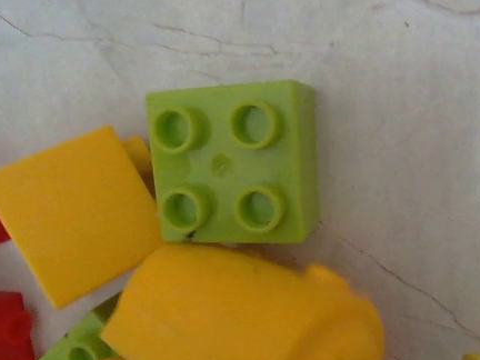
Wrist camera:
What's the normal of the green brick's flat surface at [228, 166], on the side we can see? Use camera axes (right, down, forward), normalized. (-0.35, 0.16, -0.92)
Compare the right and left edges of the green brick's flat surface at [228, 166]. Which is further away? left
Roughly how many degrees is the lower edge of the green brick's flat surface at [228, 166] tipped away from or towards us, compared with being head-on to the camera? away by 8°
